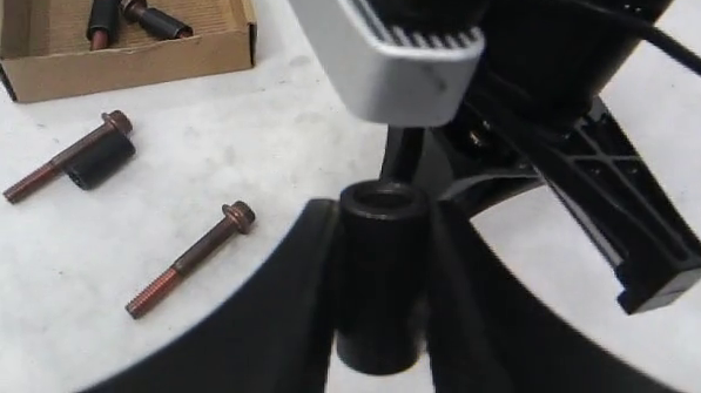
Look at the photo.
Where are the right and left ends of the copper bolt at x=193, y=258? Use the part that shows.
x=249, y=207 and x=130, y=315

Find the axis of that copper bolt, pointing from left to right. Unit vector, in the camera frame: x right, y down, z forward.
[0.65, -0.65, 0.39]

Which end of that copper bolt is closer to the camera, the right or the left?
Left.

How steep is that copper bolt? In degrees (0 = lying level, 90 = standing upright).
5°.

